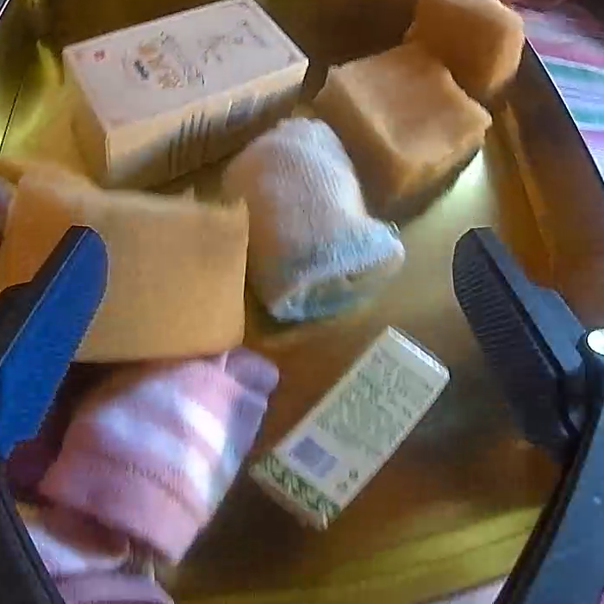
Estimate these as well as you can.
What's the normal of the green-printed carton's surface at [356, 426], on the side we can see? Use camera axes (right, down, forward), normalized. (0.21, -0.30, -0.93)
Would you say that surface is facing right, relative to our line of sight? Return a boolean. True
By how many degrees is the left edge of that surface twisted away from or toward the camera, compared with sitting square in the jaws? 9° toward the camera.
